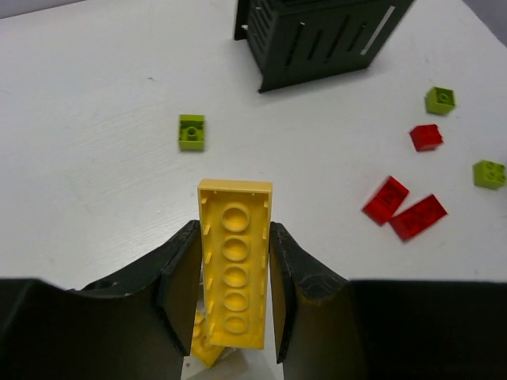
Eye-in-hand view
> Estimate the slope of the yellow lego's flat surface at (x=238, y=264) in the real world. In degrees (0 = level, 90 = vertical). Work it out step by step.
Normal (right, down, forward): [-0.04, 0.39, -0.92]
Up: [0.15, -0.35, -0.93]
Result: 45°.
